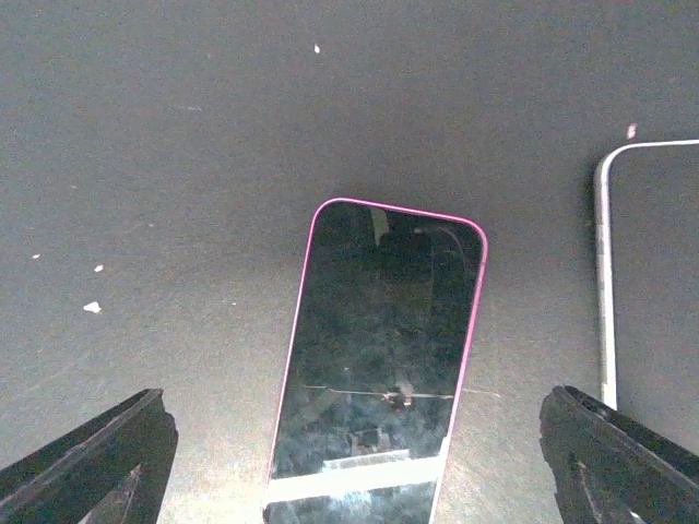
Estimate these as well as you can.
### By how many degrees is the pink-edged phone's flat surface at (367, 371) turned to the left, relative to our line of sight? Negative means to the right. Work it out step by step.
Normal (right, down, forward): [-0.08, 0.00, -1.00]
Result: 2

